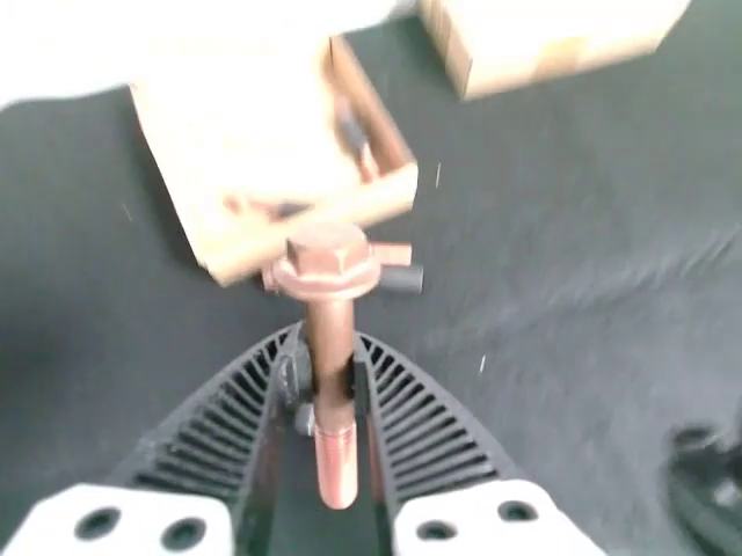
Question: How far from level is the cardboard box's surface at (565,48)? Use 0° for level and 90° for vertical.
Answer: 87°.

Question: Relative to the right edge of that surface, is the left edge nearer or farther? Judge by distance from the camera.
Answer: Nearer.

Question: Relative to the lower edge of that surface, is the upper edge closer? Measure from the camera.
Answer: Yes.

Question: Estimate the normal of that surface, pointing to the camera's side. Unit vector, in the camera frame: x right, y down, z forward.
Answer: x=0.33, y=0.89, z=-0.31

